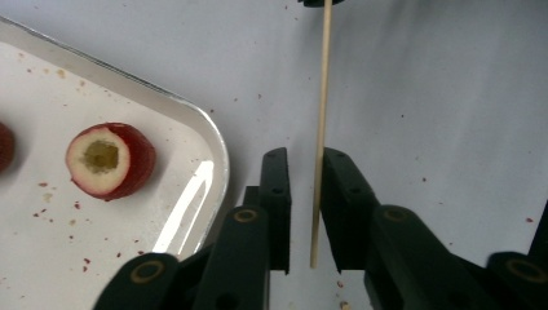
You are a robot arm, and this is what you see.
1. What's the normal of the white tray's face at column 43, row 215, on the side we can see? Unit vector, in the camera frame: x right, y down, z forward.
(0.02, -0.07, -1.00)
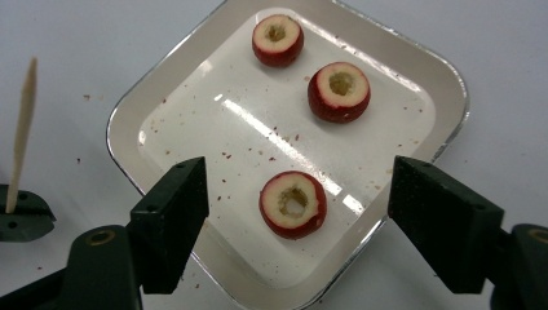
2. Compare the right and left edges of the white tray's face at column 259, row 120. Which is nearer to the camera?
Right
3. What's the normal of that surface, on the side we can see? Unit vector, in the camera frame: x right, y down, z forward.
(-0.18, -0.32, -0.93)
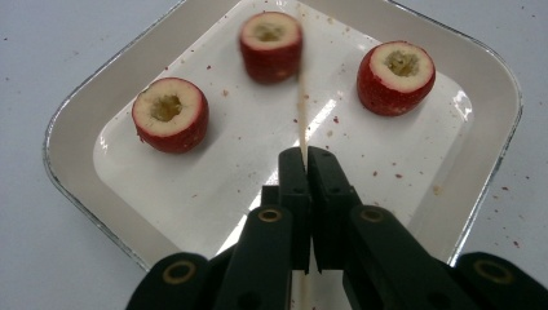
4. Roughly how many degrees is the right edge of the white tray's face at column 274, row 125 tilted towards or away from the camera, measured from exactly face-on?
Towards by 1°
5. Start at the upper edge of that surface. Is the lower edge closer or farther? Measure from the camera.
Closer
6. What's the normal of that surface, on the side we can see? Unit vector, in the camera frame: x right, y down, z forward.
(-0.01, -0.38, -0.92)
